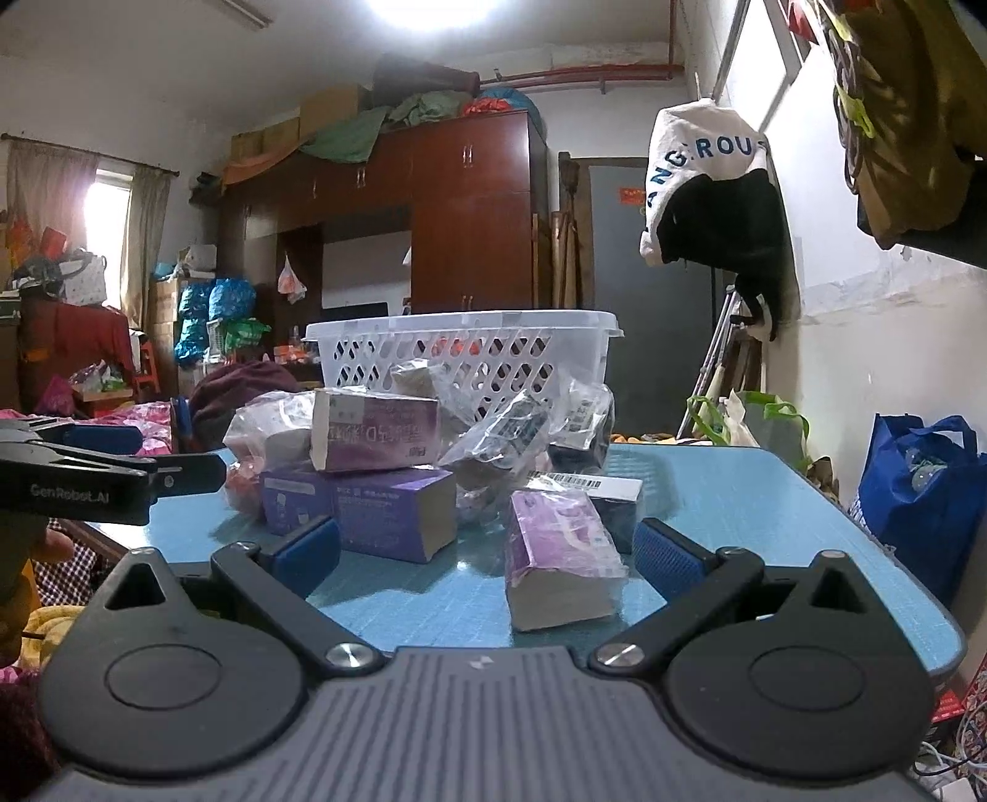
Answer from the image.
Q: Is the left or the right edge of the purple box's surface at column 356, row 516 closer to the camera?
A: Right
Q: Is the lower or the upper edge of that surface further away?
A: Lower
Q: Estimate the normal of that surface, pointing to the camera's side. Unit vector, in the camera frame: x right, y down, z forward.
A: [-0.28, 0.13, -0.95]
